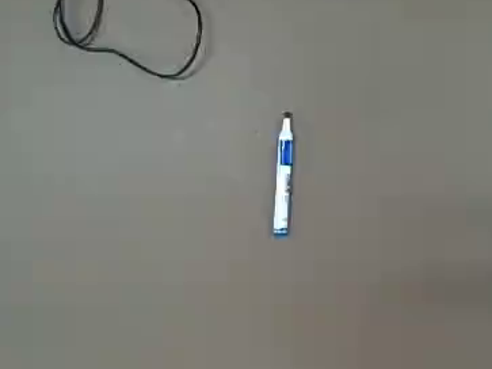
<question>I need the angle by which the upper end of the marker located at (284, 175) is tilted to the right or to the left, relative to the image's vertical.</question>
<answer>Right by 3 degrees.</answer>
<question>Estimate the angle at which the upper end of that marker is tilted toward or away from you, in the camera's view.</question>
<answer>Toward by 3 degrees.</answer>
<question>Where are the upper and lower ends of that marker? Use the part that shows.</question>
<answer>(287, 113) and (280, 235)</answer>
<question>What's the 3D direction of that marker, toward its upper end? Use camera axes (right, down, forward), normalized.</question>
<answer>(0.05, -1.00, -0.07)</answer>
